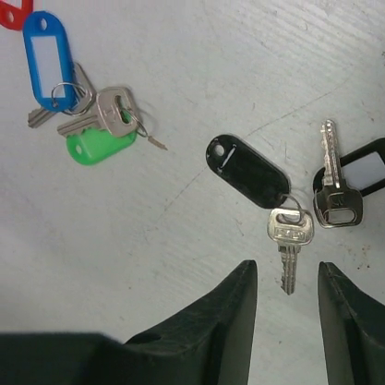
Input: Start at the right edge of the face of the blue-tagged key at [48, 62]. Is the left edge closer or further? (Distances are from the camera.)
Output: further
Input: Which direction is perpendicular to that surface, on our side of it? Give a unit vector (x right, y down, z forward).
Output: [-0.40, 0.21, -0.89]
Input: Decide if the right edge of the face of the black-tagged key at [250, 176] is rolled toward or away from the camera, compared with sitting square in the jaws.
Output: toward the camera
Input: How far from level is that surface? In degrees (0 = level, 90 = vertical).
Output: 2 degrees
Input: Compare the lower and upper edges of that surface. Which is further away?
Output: the lower edge
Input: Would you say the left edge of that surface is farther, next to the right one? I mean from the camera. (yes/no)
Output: yes
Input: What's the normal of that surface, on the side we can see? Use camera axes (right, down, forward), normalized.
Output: [-0.45, 0.29, -0.85]
